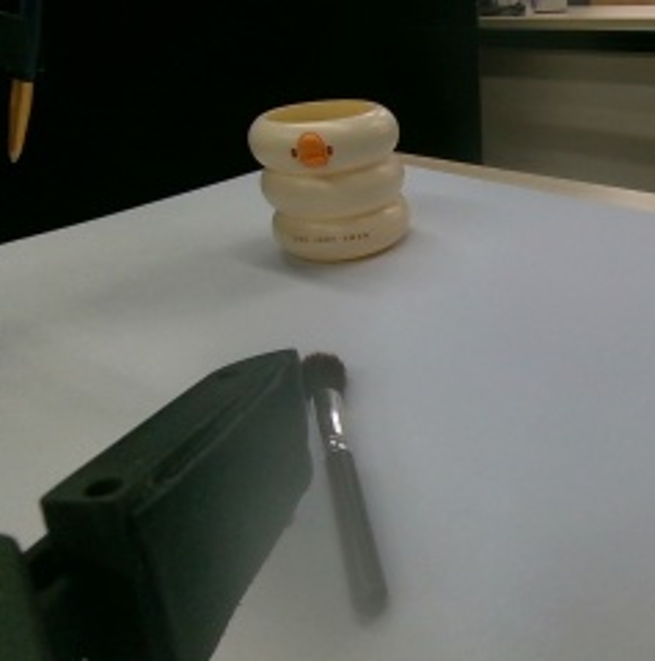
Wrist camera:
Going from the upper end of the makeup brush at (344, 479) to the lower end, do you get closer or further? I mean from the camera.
closer
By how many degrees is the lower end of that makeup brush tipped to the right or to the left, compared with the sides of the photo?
12° right
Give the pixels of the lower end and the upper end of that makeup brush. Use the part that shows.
(372, 613) and (318, 352)
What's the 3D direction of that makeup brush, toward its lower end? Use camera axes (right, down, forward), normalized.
[0.12, 0.54, -0.83]
